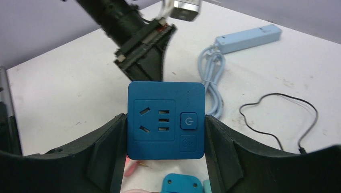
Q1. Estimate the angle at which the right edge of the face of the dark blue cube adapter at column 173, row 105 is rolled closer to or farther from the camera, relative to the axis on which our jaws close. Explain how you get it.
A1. Normal (right, down, forward): [0.06, -0.01, -1.00]
Line between the fingertips: [1.00, 0.00, 0.01]
Result: 3° farther

